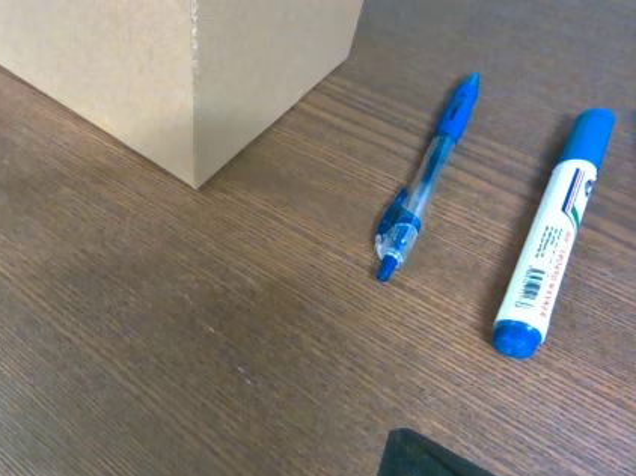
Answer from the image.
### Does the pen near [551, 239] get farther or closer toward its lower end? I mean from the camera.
Closer.

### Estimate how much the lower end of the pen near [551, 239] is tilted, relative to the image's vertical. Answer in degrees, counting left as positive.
20

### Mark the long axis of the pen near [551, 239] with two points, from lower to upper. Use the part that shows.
[509, 355] and [599, 109]

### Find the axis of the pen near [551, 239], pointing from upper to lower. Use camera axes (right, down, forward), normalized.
[-0.41, 0.69, -0.60]

